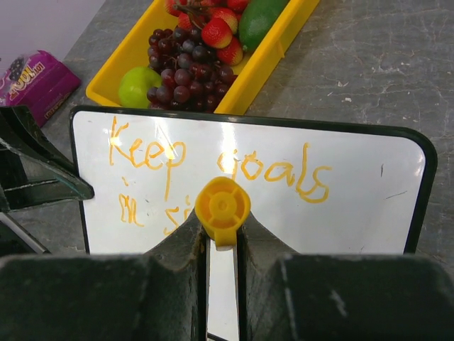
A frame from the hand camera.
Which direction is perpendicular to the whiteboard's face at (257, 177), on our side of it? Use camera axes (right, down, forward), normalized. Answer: (-0.41, 0.24, -0.88)
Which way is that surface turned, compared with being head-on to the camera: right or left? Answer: left
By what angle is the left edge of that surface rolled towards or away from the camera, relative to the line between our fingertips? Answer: away by 25°
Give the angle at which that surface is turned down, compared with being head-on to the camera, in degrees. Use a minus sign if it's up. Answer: 16
